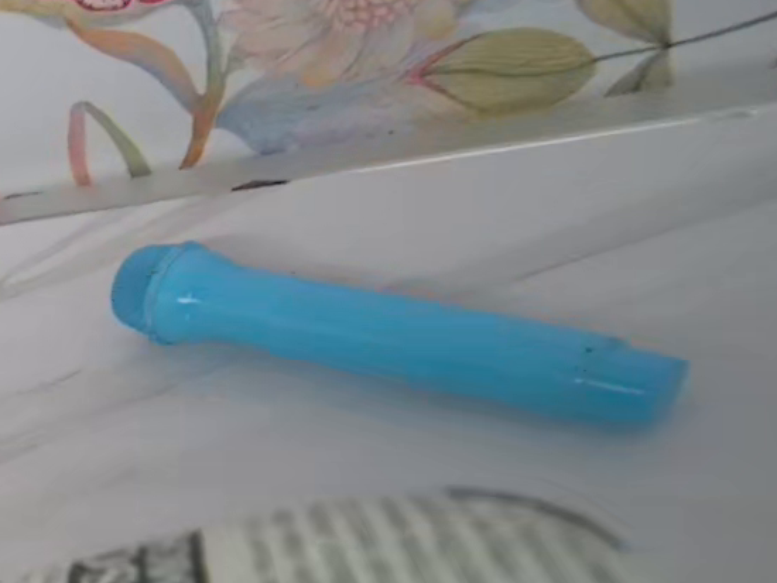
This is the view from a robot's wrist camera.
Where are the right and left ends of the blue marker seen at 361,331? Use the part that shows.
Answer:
676,398 and 115,279
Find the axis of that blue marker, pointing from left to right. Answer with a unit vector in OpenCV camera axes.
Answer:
x=0.89, y=0.27, z=-0.36
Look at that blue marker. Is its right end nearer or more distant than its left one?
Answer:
nearer
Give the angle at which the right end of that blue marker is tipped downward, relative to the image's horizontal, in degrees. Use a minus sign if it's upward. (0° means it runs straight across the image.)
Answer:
12
